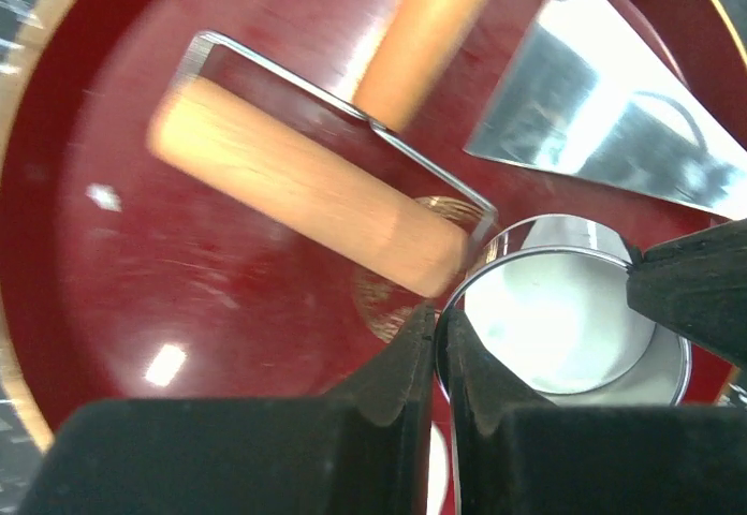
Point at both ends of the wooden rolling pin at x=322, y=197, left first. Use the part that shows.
x=160, y=104 and x=457, y=274
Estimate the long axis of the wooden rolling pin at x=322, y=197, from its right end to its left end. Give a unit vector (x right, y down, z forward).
x=-0.86, y=-0.47, z=-0.19
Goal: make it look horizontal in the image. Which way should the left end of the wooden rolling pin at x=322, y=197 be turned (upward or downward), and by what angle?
turn it 30 degrees down
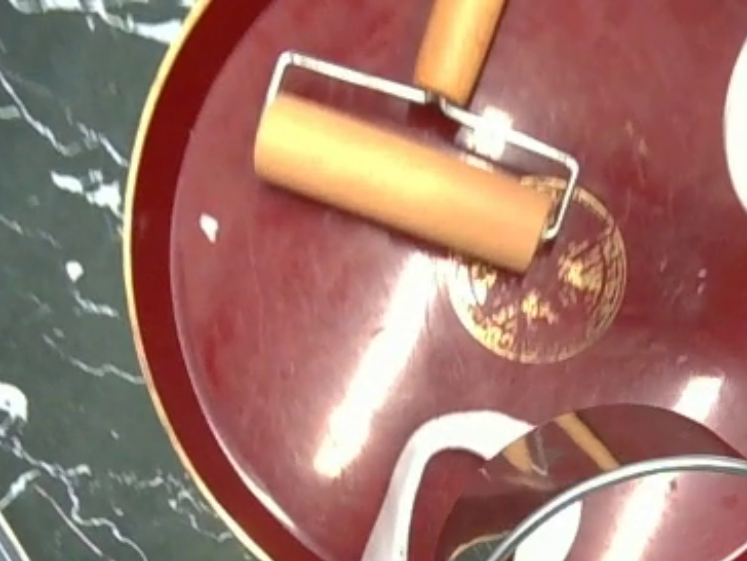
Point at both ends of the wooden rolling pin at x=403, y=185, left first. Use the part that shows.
x=257, y=131 and x=542, y=237
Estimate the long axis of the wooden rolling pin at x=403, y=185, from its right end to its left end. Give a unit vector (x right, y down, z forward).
x=-0.94, y=-0.32, z=0.09
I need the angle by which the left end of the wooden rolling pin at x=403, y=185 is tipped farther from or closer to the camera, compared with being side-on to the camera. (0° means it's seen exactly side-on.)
5 degrees farther
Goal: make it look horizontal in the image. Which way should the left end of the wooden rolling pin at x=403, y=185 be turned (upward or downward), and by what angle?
turn it 20 degrees down
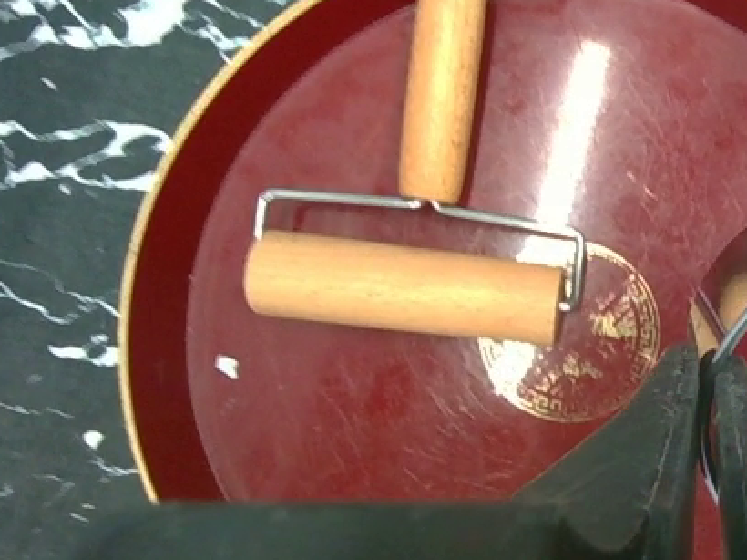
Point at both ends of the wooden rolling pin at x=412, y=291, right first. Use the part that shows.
x=559, y=312 and x=245, y=267
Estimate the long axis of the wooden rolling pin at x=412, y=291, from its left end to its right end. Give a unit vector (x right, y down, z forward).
x=0.96, y=0.15, z=-0.26
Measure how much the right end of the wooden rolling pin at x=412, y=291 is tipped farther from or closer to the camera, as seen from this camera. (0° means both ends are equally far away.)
13 degrees closer
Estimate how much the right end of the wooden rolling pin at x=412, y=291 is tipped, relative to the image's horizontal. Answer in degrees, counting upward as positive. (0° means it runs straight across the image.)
-8
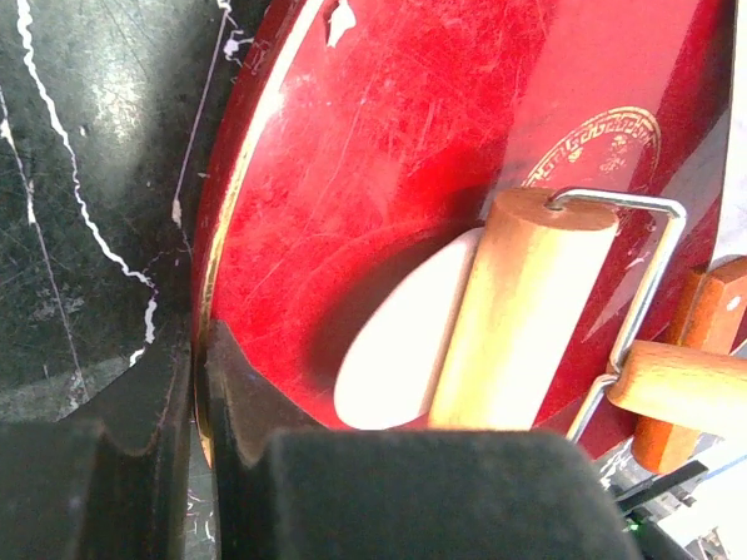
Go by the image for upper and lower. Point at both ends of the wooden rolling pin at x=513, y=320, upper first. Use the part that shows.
x=563, y=194 and x=464, y=442
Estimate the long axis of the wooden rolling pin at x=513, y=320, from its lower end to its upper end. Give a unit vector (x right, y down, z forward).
x=0.21, y=-0.87, z=-0.44
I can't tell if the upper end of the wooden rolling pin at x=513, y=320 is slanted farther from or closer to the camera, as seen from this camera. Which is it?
closer
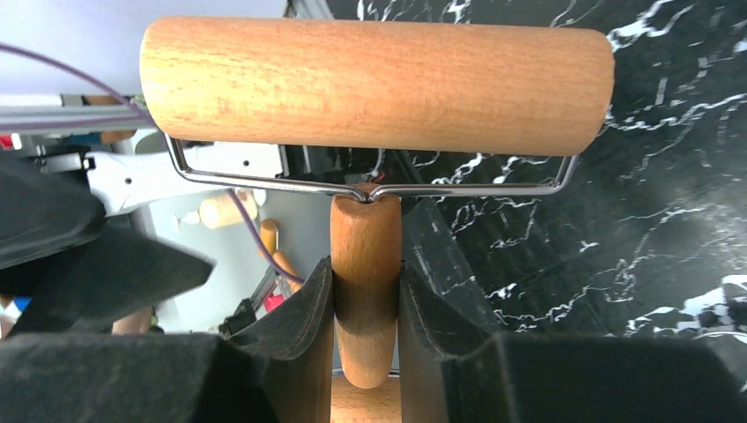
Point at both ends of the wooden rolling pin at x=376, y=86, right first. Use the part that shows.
x=610, y=98 and x=141, y=77
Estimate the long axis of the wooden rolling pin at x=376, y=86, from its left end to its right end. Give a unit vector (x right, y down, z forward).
x=1.00, y=0.05, z=-0.03
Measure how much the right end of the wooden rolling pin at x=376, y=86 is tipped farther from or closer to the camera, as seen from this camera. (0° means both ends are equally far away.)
3 degrees closer
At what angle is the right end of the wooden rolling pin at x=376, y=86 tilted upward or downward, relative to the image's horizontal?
2 degrees down
